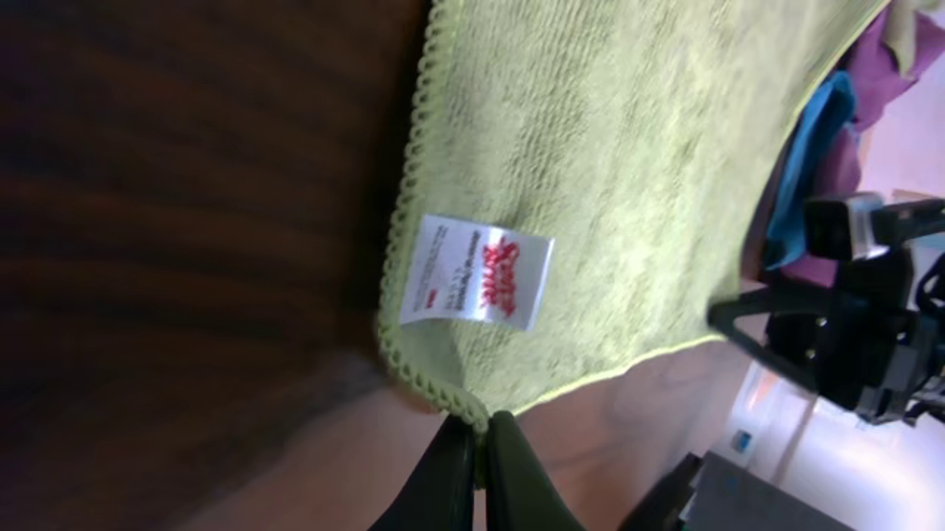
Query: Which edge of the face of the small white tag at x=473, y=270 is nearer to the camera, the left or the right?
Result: The left edge.
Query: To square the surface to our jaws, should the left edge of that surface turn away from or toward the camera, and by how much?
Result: Turn it away from the camera by 47°.
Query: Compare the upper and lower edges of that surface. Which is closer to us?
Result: The upper edge.
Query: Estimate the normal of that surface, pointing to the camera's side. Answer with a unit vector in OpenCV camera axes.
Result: x=0.72, y=0.24, z=-0.64
